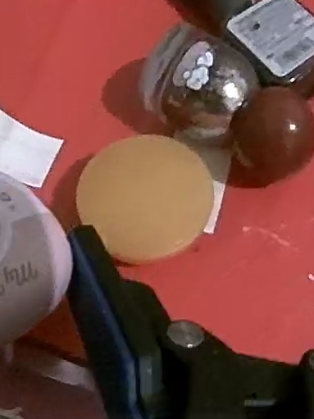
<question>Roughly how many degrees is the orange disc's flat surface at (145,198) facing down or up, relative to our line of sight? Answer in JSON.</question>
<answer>{"direction": "up", "degrees": 25}</answer>
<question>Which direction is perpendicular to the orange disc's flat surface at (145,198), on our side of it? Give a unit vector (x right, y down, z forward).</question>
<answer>x=0.01, y=-0.40, z=-0.91</answer>
